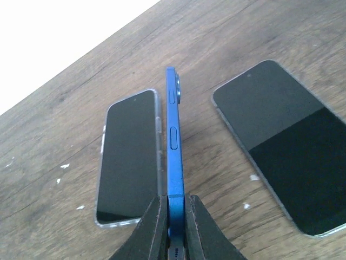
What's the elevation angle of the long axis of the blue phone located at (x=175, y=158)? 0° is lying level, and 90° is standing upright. 7 deg.
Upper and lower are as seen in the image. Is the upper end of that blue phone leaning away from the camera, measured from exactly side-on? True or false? True.
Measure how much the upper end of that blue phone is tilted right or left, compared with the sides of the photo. 2 deg left.
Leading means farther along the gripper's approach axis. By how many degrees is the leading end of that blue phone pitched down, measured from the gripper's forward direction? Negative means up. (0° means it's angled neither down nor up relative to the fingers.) -25
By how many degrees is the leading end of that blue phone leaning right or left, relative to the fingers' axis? 2 deg left.
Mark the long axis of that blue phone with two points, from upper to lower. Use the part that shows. (x=171, y=67) and (x=178, y=259)
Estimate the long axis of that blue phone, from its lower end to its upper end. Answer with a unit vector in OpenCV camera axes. [-0.02, -0.76, 0.65]
